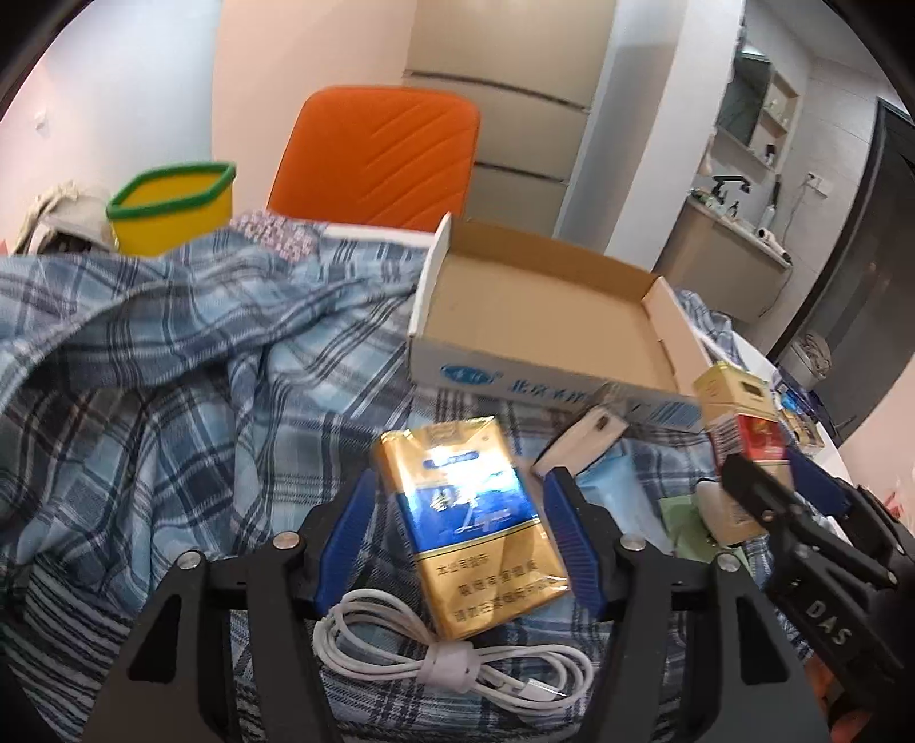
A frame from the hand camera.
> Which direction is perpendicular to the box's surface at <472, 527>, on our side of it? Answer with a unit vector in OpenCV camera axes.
(0.22, -0.63, -0.74)
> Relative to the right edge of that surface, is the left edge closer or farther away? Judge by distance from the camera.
closer
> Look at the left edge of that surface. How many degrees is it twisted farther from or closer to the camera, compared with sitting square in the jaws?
closer to the camera by 11°
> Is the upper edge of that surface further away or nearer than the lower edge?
further away
